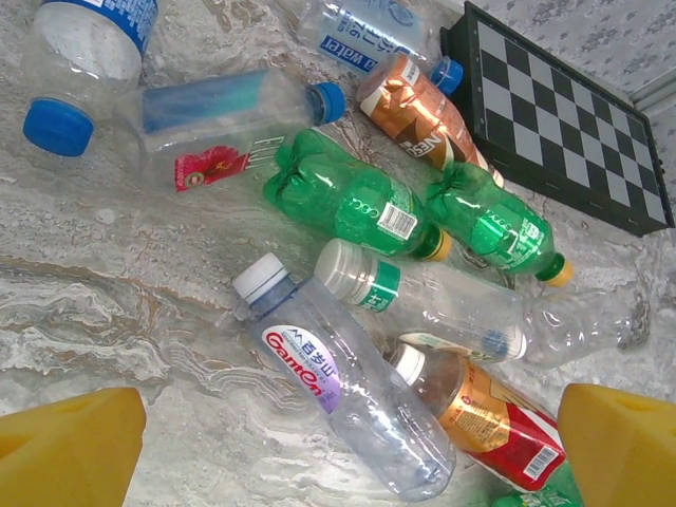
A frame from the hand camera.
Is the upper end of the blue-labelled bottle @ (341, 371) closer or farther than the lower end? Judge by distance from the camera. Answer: Closer
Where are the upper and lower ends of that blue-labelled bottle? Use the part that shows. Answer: (248, 268) and (446, 487)
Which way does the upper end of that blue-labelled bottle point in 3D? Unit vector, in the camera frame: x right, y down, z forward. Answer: (-0.65, -0.75, -0.11)
